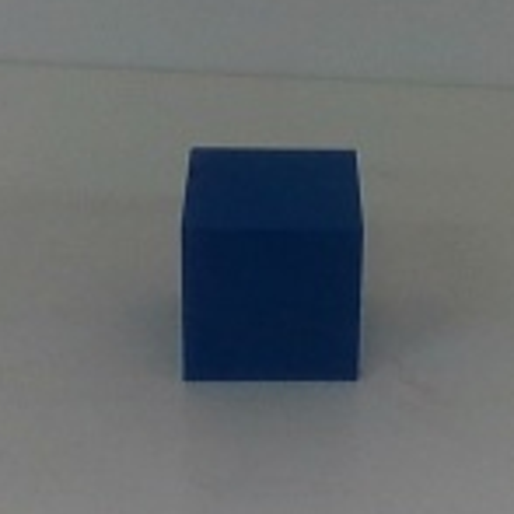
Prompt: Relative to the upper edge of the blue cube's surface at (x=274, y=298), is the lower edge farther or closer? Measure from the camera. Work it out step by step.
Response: Normal (right, down, forward): (0.00, 0.56, -0.83)
Result: Farther

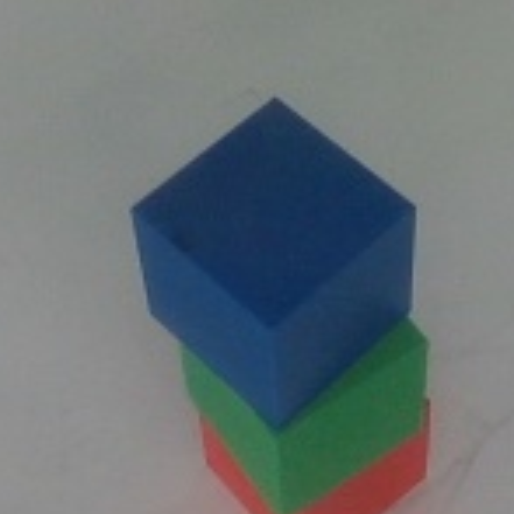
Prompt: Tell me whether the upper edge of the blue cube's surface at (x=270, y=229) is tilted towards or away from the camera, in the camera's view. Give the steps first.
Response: Normal (right, down, forward): (-0.09, -0.51, -0.86)
Result: Away from the camera

